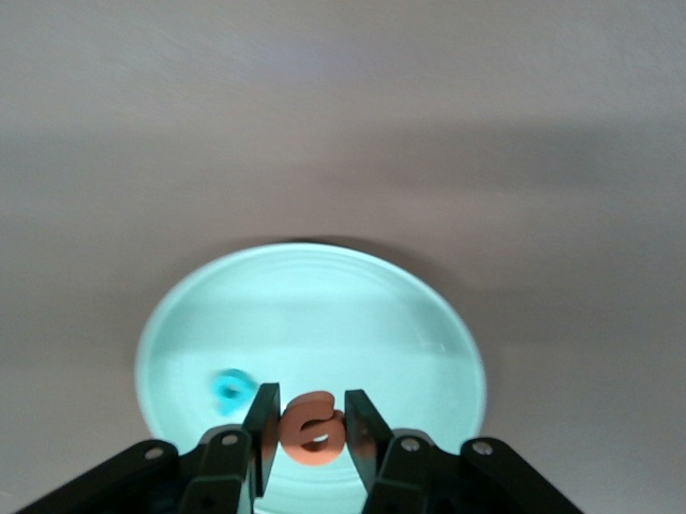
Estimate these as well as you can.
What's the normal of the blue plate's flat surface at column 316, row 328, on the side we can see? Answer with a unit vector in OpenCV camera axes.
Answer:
x=-0.07, y=0.38, z=-0.92
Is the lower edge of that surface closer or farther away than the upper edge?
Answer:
farther away
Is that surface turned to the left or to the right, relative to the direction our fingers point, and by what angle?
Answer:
left by 4 degrees
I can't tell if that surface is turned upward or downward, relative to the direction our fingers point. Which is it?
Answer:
down
